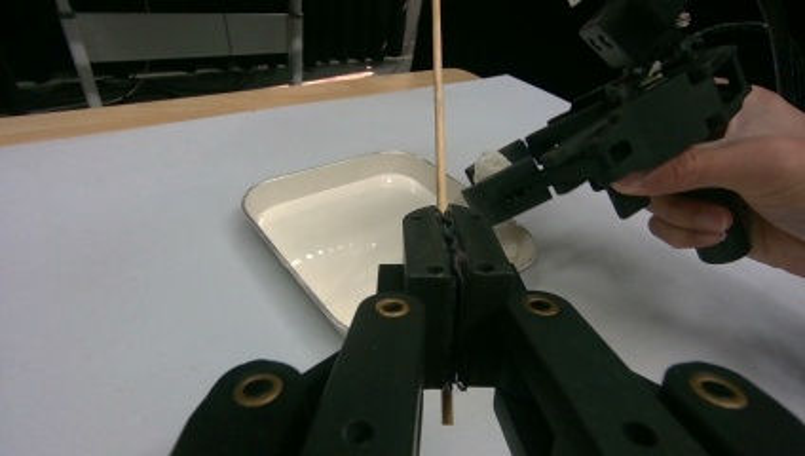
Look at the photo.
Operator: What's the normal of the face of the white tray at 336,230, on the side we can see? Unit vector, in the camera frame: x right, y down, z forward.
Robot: x=0.15, y=-0.78, z=-0.61
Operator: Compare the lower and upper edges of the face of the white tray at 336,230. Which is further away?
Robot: the upper edge
